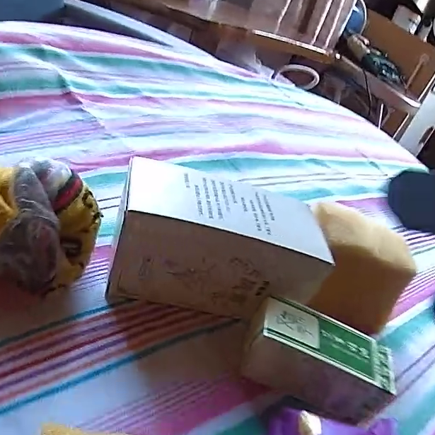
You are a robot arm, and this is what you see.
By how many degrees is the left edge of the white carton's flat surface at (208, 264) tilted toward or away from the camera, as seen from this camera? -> toward by 5 degrees
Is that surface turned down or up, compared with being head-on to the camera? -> down
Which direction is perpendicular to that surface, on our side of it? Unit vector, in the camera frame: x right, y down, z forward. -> (0.09, 0.57, -0.82)
